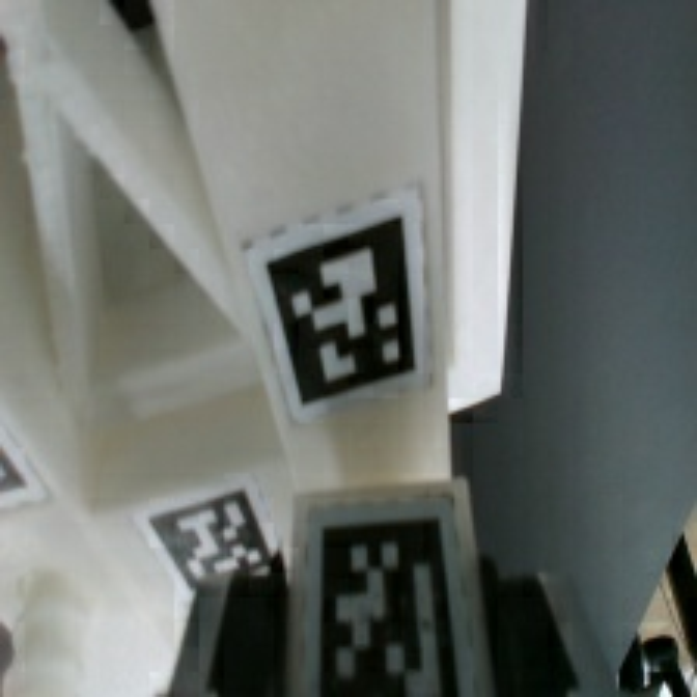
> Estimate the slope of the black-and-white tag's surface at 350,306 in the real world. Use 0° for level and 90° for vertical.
1 degree.
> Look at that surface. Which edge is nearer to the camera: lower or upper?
Upper.
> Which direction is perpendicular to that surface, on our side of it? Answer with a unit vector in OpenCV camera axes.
[0.07, 0.77, -0.64]
